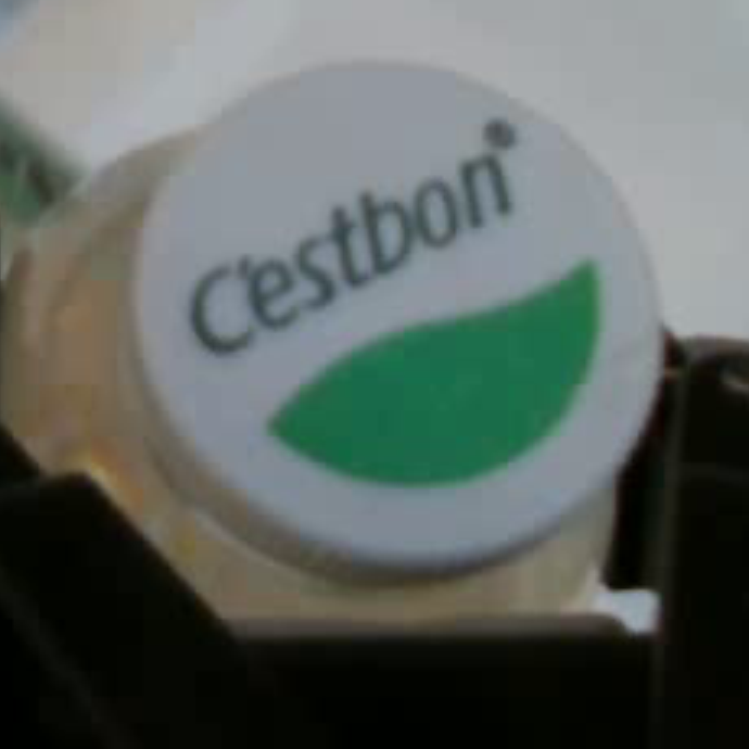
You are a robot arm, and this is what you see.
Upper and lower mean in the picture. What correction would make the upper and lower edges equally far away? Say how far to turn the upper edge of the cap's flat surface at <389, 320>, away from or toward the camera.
turn it 23 degrees toward the camera
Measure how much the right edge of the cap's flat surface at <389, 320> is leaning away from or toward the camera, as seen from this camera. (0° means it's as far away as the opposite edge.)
13 degrees away
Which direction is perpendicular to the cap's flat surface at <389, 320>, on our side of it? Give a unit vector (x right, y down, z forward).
x=0.21, y=-0.36, z=-0.91
